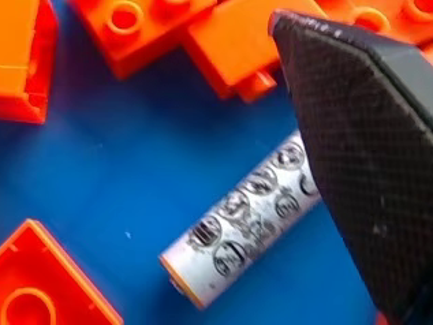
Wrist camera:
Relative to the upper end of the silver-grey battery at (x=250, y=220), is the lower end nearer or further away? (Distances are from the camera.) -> nearer
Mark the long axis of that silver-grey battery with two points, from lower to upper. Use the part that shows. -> (x=180, y=290) and (x=319, y=149)
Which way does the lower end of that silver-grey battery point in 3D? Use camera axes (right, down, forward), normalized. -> (-0.70, 0.69, -0.19)
